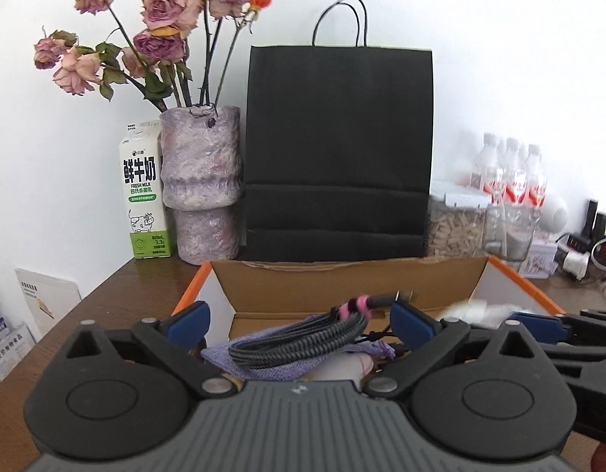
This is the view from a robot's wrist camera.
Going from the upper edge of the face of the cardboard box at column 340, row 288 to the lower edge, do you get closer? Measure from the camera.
No
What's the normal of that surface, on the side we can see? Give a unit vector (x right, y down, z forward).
x=0.04, y=0.38, z=-0.93
